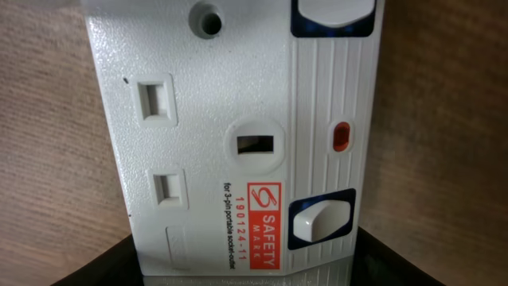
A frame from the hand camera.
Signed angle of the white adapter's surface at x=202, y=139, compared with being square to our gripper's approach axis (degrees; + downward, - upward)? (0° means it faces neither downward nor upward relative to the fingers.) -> -5
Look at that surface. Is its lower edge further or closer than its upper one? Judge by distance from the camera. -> further
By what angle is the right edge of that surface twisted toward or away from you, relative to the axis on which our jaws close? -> away by 1 deg
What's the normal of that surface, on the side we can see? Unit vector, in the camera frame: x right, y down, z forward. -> (0.02, 0.34, -0.94)
